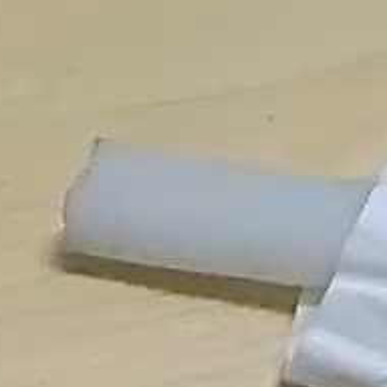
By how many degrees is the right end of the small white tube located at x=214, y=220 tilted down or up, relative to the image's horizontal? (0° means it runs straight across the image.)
9 degrees down.
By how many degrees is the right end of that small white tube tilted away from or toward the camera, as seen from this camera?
2 degrees away from the camera.
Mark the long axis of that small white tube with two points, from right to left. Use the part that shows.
x=362, y=242 and x=66, y=195
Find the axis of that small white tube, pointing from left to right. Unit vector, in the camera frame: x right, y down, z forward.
x=0.99, y=0.16, z=0.01
